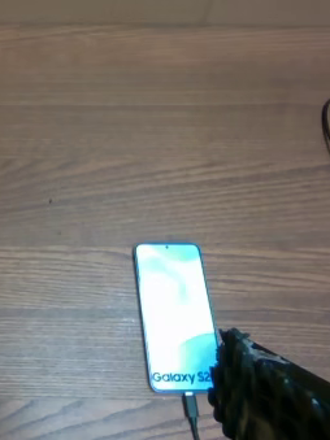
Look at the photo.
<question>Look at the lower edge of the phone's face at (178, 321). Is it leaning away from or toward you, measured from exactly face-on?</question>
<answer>toward</answer>
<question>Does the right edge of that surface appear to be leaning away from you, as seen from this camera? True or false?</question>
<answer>true</answer>
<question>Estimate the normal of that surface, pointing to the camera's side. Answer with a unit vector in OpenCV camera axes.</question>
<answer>(0.28, -0.41, -0.87)</answer>
